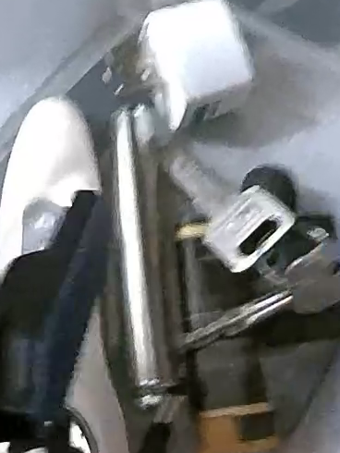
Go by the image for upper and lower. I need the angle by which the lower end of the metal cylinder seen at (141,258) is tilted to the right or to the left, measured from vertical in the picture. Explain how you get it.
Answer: Ends: lower (156,409); upper (131,106)
Result: To the right by 5°
